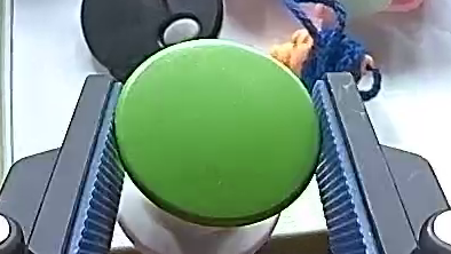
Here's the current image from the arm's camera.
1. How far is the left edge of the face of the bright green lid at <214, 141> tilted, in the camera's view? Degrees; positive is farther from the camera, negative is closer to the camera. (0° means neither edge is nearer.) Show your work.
Normal (right, down, forward): (0.10, -0.41, -0.90)
Result: -6
